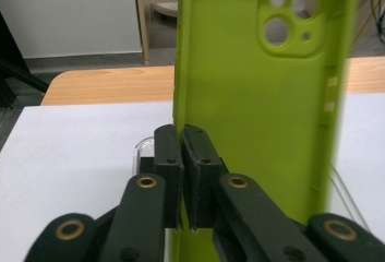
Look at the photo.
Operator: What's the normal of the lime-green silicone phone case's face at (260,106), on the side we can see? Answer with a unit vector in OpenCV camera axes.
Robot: x=0.21, y=0.14, z=-0.97
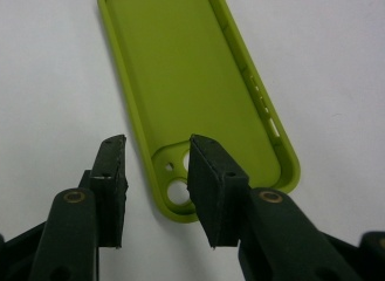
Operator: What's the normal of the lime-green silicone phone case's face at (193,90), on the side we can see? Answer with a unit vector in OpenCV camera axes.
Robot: x=0.25, y=-0.27, z=-0.93
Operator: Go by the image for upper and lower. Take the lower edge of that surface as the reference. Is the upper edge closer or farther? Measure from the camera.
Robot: farther
